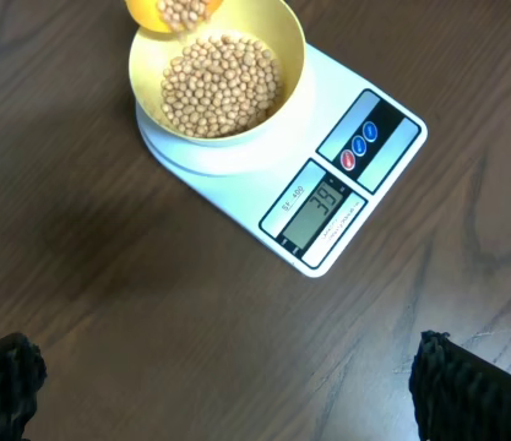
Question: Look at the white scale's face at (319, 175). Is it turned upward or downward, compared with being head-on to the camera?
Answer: Up.

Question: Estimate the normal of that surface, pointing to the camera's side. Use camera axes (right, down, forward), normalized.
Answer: (0.02, -0.15, -0.99)

